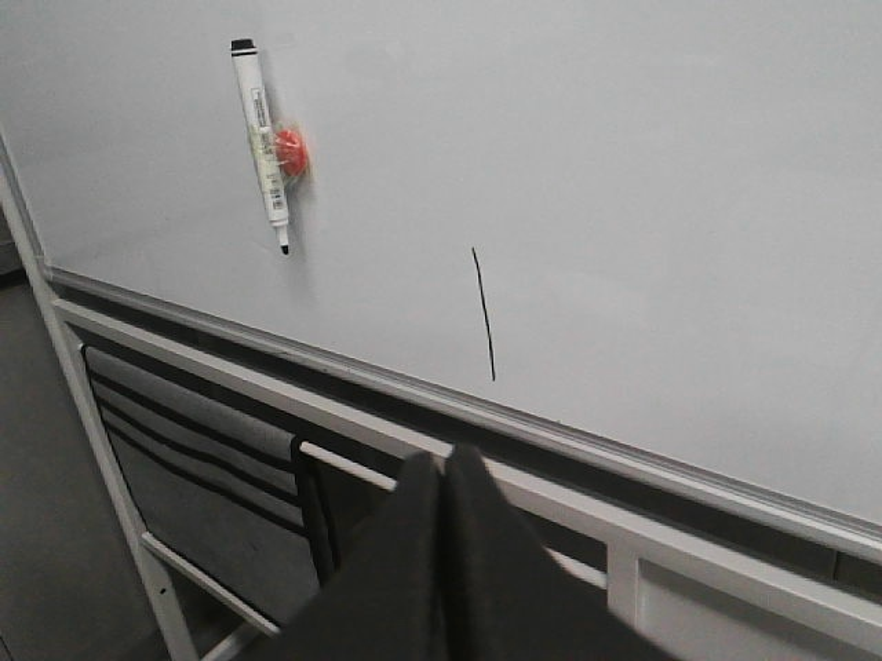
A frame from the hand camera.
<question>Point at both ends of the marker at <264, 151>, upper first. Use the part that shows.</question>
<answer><239, 39> and <286, 254></answer>
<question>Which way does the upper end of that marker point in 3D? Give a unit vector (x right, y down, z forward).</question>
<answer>[-0.10, -0.89, -0.44]</answer>
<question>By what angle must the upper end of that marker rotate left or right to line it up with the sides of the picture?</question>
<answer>turn it 12 degrees right</answer>
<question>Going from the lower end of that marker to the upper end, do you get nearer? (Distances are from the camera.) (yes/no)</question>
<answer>yes</answer>
